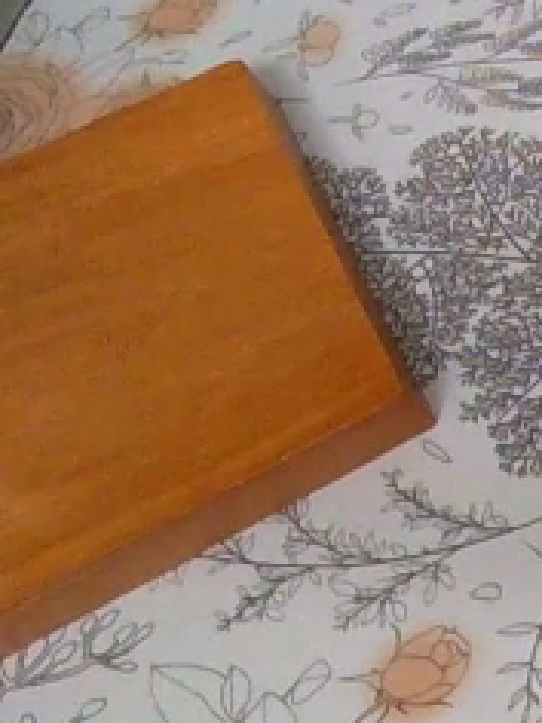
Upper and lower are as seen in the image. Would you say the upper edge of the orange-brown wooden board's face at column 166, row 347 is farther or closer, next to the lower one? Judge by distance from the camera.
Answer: Farther
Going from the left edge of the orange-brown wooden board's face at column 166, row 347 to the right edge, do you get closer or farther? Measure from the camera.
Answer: Closer
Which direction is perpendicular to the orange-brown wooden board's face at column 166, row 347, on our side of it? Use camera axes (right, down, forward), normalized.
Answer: (-0.47, -0.44, -0.76)
